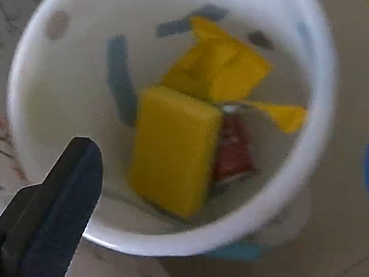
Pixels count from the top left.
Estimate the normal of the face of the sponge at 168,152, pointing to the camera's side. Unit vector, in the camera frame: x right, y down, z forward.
x=-0.42, y=0.26, z=-0.87
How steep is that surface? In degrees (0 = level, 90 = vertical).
28°.
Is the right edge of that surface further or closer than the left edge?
Closer.
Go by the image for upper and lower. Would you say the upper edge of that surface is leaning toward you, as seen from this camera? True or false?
True.
